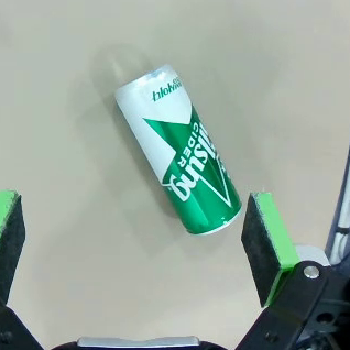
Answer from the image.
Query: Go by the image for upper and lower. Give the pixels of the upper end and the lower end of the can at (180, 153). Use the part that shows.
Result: (139, 77) and (219, 229)
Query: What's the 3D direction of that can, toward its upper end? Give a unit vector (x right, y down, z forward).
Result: (-0.45, -0.86, -0.24)
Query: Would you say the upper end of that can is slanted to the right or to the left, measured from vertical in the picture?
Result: Left.
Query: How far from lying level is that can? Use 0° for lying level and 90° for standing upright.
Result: 1°.
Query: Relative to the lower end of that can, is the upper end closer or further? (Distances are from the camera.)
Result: Closer.
